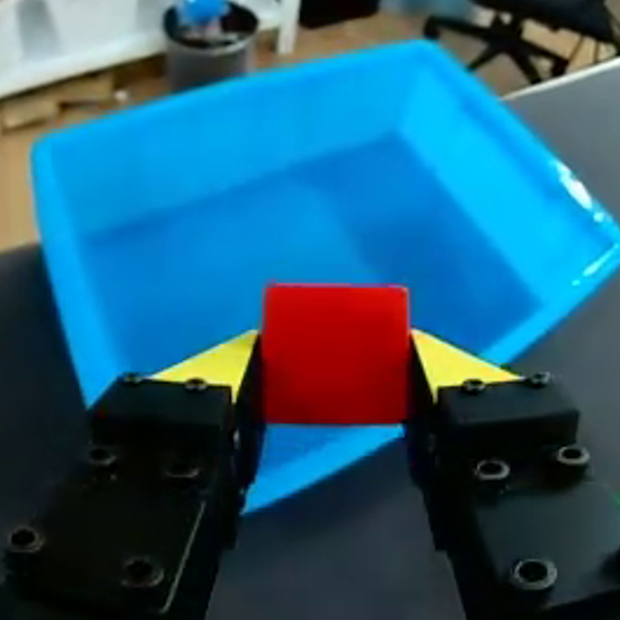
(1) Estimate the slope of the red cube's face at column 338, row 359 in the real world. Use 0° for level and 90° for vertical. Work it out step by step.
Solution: Normal (right, down, forward): (-0.04, 0.02, -1.00)
Up: (0.12, -0.41, -0.91)
Result: 27 degrees
